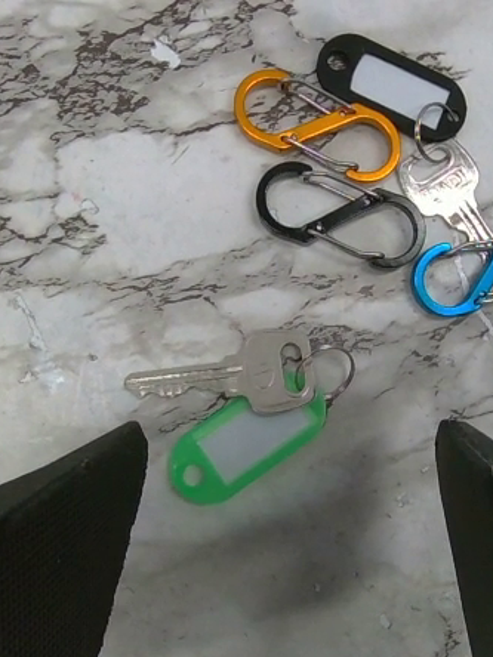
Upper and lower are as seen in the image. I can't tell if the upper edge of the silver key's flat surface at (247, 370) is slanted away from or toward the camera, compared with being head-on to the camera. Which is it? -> Away.
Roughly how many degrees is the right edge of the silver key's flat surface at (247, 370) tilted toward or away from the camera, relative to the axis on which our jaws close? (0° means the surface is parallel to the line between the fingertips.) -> 6° away.
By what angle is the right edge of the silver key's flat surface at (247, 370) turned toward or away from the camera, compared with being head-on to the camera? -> 1° toward.
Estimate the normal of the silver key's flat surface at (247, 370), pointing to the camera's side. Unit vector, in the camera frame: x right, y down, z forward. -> [-0.02, -0.22, -0.98]
